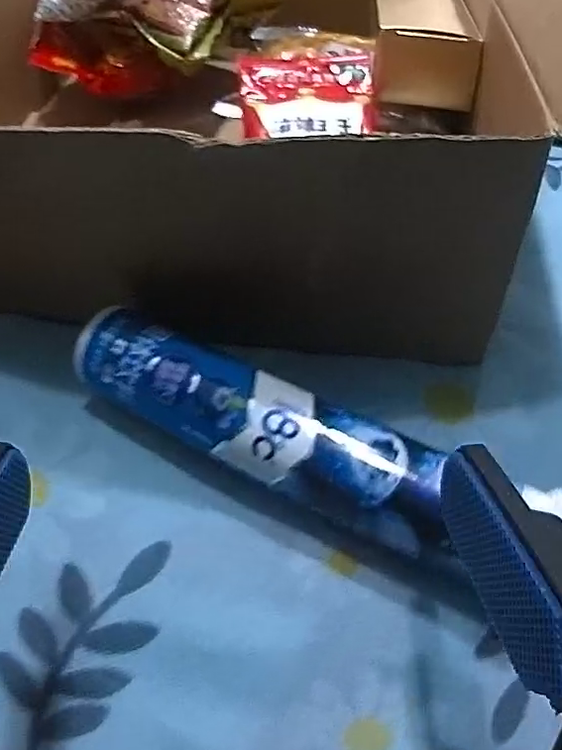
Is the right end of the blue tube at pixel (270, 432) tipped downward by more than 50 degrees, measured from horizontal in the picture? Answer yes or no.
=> No
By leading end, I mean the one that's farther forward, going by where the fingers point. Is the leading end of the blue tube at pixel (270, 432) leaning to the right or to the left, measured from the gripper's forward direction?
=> Left
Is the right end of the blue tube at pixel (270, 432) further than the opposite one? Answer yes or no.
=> No
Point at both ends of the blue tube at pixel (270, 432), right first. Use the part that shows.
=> (461, 524) and (83, 330)
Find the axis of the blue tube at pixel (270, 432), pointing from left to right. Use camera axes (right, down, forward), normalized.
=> x=0.86, y=0.41, z=-0.31
